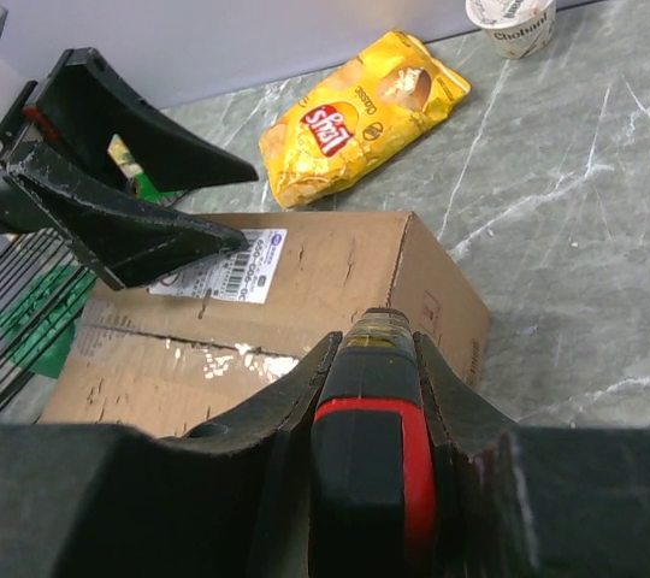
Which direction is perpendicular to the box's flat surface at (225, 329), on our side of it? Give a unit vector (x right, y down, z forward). [-0.53, -0.35, -0.78]
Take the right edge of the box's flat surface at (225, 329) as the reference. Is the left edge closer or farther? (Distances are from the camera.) farther
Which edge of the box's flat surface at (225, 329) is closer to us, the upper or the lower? lower
